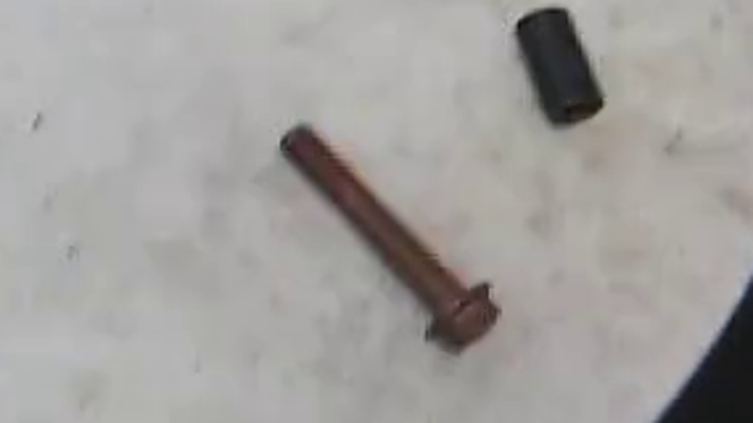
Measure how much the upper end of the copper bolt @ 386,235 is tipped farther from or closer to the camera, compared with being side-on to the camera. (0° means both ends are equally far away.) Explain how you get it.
Ends: upper 288,132; lower 482,336
Axis, lower to upper (right, down, forward): x=-0.65, y=-0.71, z=0.29
Result: Farther from the camera by 16°.
